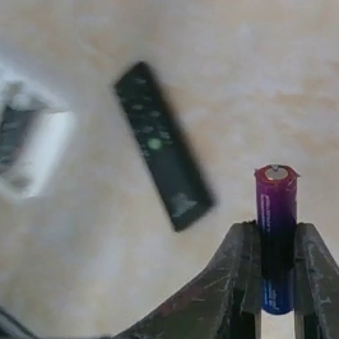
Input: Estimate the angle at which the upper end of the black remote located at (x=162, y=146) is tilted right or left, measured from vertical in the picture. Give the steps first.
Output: Ends: upper (x=127, y=66); lower (x=196, y=223)
Result: 24° left
